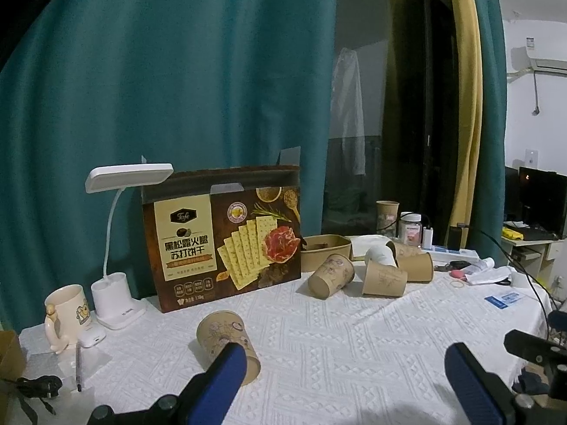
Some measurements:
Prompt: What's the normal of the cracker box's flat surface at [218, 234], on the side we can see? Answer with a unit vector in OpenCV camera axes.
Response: x=0.44, y=0.12, z=-0.89

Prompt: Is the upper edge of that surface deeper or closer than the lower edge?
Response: Closer.

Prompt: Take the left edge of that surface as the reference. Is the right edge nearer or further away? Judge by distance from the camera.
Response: Further away.

